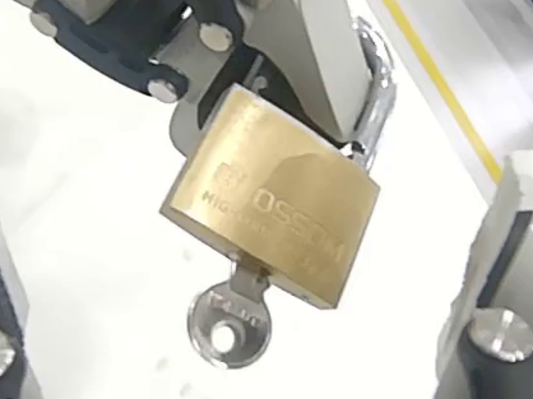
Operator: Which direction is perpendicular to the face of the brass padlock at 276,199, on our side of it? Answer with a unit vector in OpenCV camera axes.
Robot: x=0.44, y=-0.21, z=-0.87
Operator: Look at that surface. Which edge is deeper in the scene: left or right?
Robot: Right.
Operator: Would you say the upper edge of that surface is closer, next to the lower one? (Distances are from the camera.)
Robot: No.
